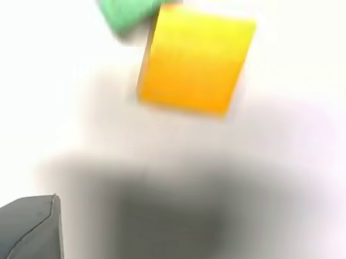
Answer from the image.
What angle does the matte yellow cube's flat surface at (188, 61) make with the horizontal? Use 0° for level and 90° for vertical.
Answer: 2 degrees
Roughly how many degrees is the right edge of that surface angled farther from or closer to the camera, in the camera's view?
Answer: 7 degrees farther from the camera
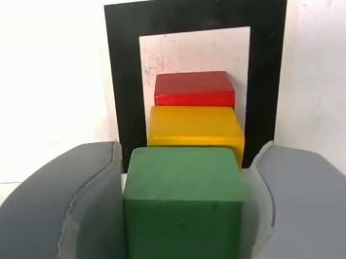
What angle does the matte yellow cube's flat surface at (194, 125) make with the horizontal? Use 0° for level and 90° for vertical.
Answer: 86 degrees
